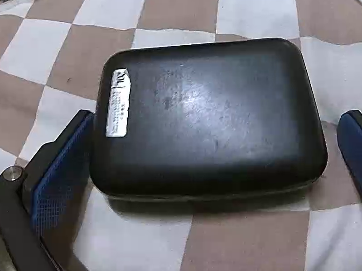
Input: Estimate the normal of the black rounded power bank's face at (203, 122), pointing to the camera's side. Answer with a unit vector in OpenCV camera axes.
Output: (-0.16, -0.29, -0.94)
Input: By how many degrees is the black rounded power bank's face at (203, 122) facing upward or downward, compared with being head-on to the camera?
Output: 20 degrees upward
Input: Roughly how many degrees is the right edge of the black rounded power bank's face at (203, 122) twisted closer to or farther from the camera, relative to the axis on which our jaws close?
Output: 2 degrees closer to the camera
